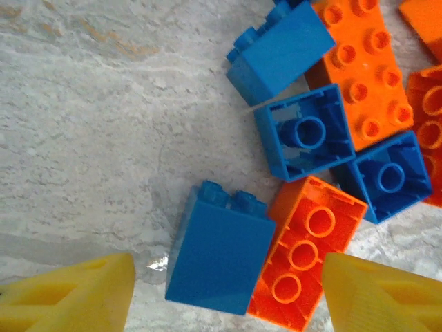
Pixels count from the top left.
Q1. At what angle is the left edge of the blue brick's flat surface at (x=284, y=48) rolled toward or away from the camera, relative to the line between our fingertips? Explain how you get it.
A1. Normal (right, down, forward): (0.13, 0.10, -0.99)
Line between the fingertips: (1.00, 0.00, -0.03)
Result: toward the camera by 9 degrees

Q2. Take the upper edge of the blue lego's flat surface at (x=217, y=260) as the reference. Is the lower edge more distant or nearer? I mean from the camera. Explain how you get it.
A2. Normal (right, down, forward): (0.18, 0.12, -0.98)
Result: more distant

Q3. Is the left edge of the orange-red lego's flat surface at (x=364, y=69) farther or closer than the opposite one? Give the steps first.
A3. Normal (right, down, forward): (0.14, 0.10, -0.99)
Result: closer

